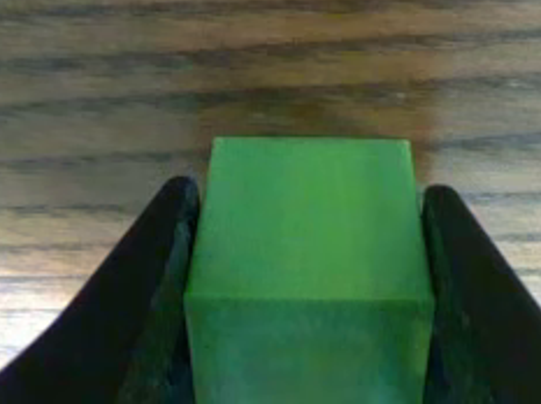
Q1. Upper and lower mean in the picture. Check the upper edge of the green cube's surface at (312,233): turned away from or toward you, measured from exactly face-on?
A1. away

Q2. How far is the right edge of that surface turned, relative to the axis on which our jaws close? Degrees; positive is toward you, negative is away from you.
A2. 1

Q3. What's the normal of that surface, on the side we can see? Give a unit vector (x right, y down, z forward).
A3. (-0.02, -0.66, -0.75)

